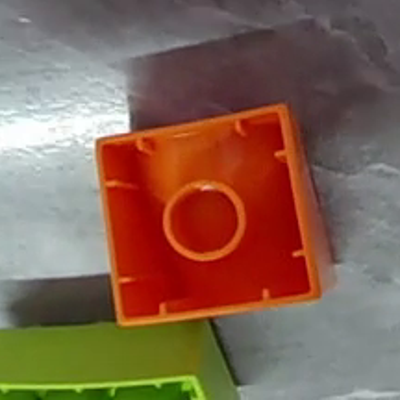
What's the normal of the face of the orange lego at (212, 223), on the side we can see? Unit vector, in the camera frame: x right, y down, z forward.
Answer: (-0.25, -0.09, -0.96)
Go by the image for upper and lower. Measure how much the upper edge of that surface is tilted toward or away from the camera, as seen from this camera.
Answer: away by 4°
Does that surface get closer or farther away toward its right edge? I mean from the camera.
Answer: closer
